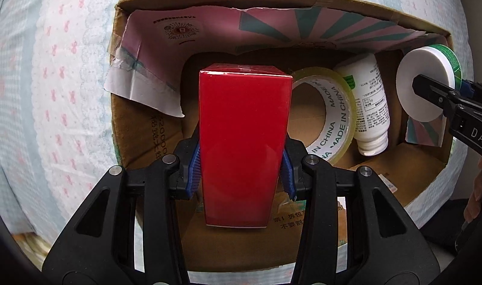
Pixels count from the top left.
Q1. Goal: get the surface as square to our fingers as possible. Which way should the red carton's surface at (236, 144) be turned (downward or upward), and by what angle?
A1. turn it 7° down

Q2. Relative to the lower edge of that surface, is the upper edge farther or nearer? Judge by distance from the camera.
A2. nearer

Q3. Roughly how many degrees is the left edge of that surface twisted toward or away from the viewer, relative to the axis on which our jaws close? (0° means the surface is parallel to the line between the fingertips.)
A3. 0°

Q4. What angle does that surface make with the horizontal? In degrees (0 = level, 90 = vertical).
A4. 12°

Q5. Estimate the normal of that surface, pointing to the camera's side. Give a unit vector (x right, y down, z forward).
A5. x=0.01, y=0.48, z=-0.88

